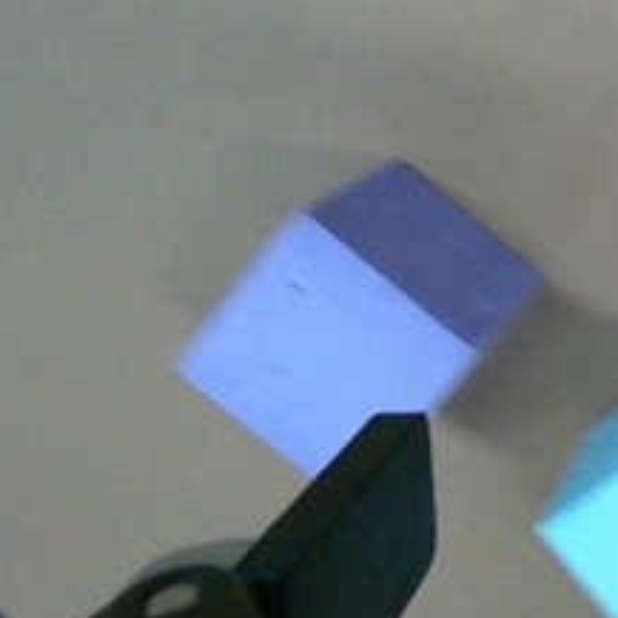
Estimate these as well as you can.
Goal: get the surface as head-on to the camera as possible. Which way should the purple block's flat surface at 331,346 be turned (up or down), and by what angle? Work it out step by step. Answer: Normal (right, down, forward): x=-0.44, y=0.33, z=-0.84
Result: turn it up by 23°
